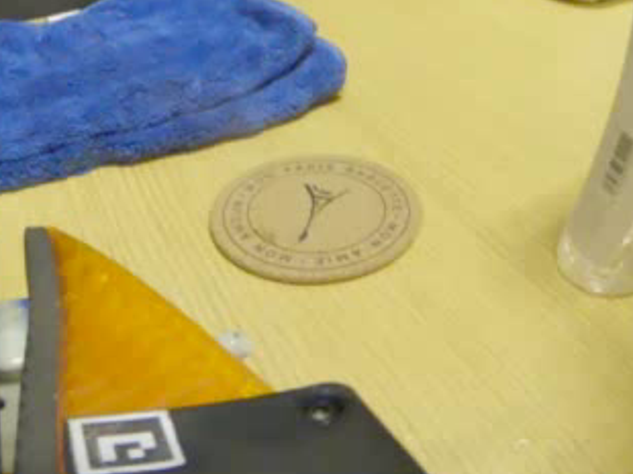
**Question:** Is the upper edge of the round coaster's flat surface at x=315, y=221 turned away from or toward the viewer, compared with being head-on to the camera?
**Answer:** away from the viewer

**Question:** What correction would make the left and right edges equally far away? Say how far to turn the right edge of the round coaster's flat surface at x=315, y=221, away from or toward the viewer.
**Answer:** turn it 3 deg toward the viewer

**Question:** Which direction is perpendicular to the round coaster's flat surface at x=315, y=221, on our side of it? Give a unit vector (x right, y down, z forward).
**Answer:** (0.04, -0.73, -0.68)

